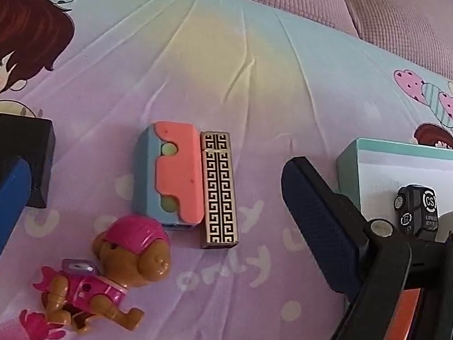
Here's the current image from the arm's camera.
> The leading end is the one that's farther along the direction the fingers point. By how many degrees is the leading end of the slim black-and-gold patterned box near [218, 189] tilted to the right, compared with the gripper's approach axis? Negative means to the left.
3
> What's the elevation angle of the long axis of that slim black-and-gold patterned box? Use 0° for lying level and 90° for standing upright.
1°
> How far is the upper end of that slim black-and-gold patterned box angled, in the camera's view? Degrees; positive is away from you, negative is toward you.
22
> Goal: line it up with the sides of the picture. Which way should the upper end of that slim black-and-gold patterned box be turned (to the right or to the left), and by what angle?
Turn it right by 3°
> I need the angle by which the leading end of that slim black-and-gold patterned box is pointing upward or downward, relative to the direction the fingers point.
Up by 32°
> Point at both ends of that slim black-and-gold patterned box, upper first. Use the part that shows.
[214, 130] and [221, 248]
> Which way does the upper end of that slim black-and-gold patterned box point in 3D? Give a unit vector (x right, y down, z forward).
(-0.09, -0.91, 0.41)
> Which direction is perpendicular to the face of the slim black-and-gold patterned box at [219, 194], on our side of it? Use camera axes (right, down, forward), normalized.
(0.27, -0.42, -0.87)
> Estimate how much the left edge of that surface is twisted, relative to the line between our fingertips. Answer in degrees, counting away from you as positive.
-5
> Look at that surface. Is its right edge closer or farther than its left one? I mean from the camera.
Farther
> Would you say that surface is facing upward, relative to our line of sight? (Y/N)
Y
